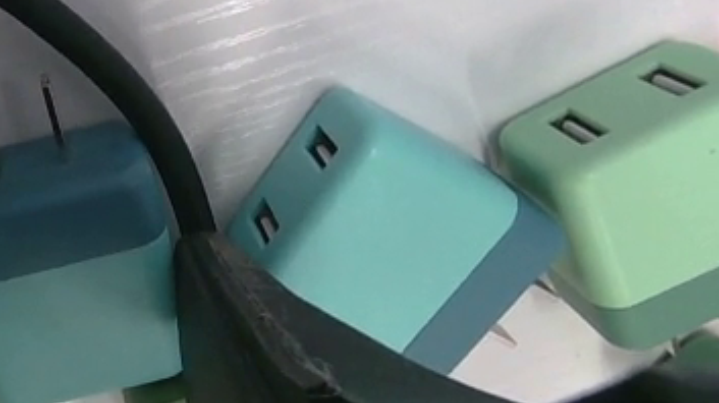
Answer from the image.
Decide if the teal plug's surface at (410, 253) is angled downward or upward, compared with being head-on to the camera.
down
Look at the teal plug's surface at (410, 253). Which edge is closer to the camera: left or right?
left
